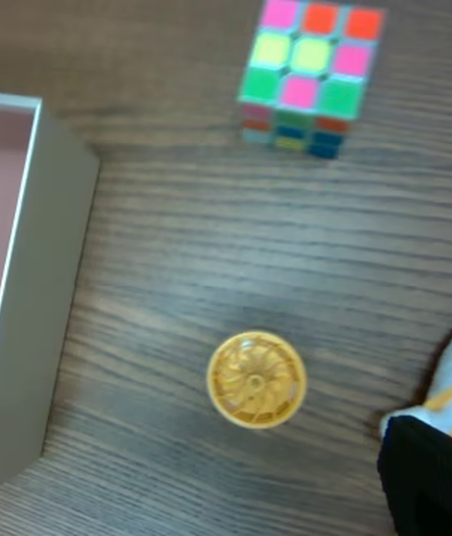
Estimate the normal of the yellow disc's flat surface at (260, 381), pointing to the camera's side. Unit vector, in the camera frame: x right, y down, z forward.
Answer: [-0.05, -0.09, -0.99]
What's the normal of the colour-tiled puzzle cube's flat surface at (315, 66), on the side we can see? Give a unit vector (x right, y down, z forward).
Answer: [-0.06, -0.08, -0.99]
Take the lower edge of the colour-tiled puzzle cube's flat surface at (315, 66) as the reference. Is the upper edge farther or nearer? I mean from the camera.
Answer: Farther.
